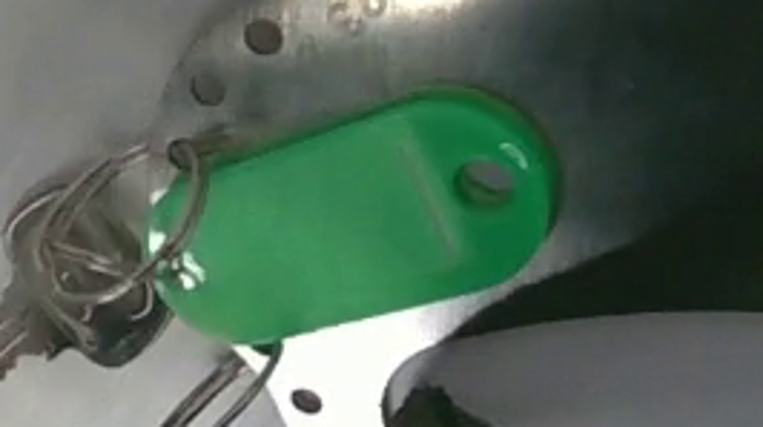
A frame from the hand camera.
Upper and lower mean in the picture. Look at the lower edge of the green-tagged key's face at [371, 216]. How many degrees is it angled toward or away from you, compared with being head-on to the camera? 28 degrees away from me
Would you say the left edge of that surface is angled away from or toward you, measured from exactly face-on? Away from me
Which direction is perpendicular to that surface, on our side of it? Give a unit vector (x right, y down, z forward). [-0.30, 0.45, -0.84]
